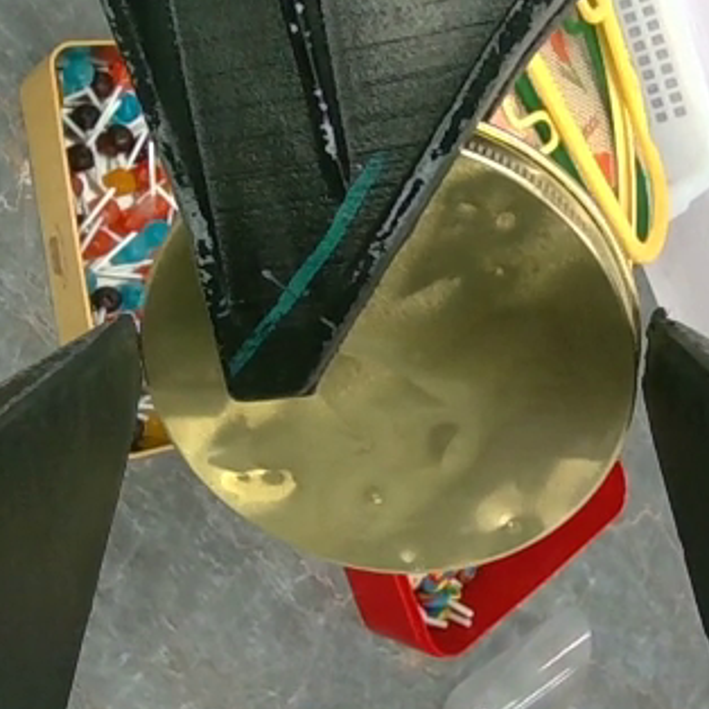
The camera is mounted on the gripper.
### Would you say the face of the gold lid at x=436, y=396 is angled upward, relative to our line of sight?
No

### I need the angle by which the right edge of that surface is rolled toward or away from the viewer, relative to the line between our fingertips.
Toward the viewer by 7 degrees

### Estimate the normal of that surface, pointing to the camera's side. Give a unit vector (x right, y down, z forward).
x=-0.16, y=0.50, z=-0.85

